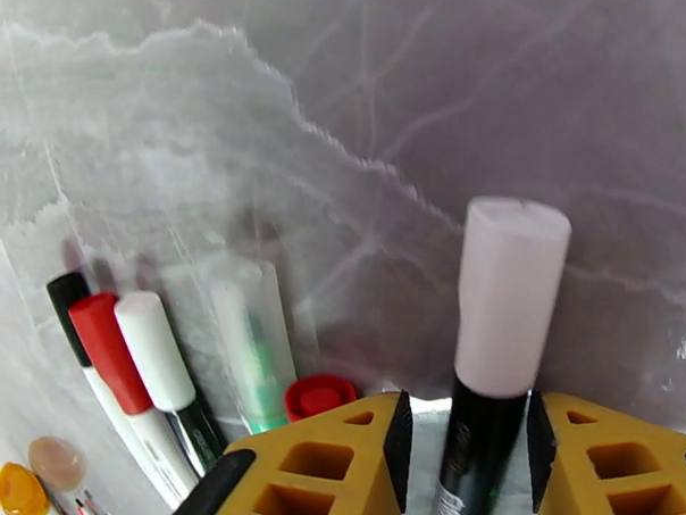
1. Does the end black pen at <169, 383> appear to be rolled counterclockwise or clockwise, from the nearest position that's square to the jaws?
Counterclockwise.
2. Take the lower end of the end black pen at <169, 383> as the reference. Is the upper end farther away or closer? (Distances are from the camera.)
Closer.
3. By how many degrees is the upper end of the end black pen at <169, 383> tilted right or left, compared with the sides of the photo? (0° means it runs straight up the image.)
Left by 27 deg.
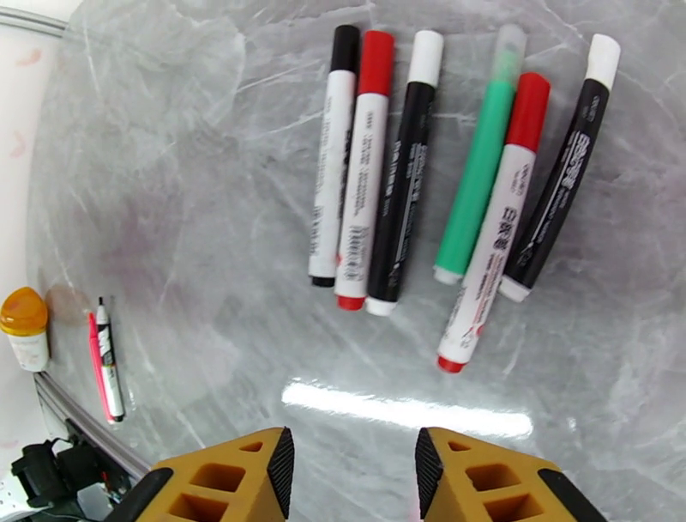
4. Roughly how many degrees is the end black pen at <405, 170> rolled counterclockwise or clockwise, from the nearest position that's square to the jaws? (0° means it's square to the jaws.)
Clockwise by 13 deg.
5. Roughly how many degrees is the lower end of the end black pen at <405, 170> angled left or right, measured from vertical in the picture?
Left by 11 deg.
